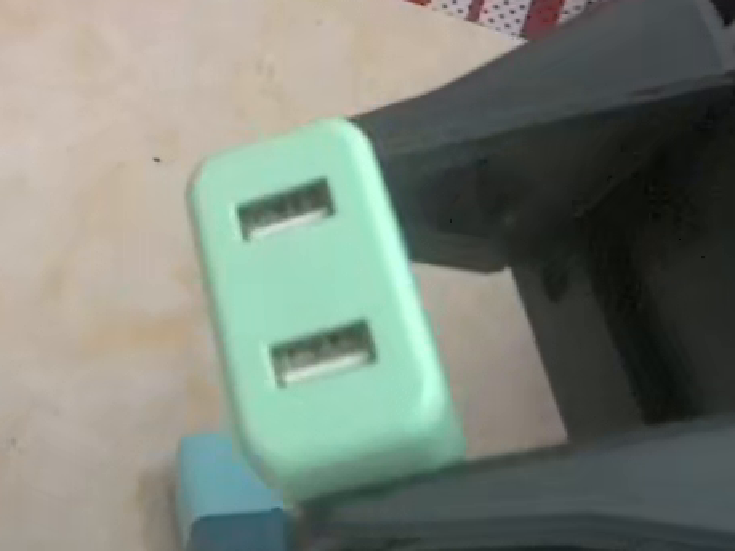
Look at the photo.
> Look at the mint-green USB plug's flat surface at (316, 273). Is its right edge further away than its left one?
no
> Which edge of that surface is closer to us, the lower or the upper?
lower
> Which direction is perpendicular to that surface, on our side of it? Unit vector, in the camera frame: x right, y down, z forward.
[-0.14, -0.26, -0.95]
